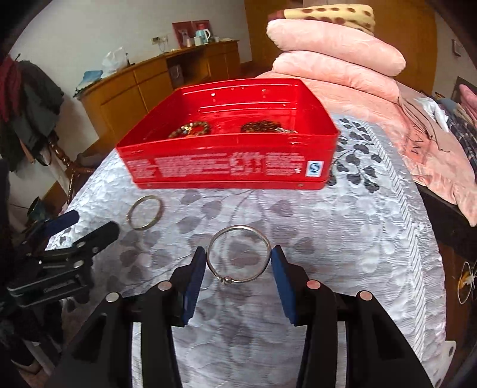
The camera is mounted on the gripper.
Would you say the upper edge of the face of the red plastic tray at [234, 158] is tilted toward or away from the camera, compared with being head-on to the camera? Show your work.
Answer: Normal (right, down, forward): (-0.11, 0.74, -0.66)
Result: toward
